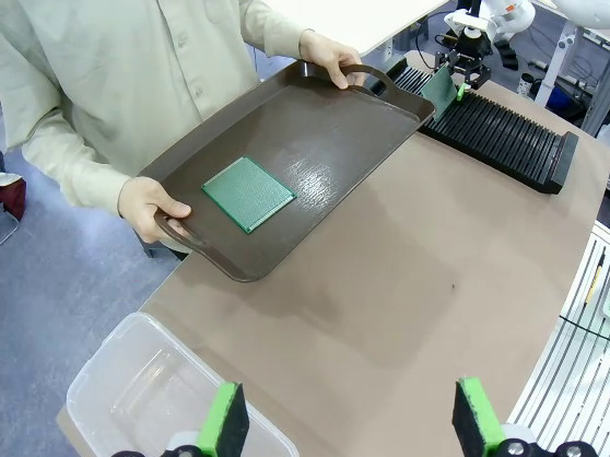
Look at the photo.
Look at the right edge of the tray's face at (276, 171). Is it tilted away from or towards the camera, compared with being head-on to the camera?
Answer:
Towards the camera.
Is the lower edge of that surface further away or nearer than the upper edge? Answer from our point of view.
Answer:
Nearer.
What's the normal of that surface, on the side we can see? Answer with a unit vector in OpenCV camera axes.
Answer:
(-0.15, -0.58, -0.80)
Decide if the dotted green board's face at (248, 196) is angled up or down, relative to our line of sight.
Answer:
Up.
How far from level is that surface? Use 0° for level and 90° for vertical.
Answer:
4 degrees.
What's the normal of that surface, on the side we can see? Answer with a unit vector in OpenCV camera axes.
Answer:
(-0.13, -0.58, -0.80)
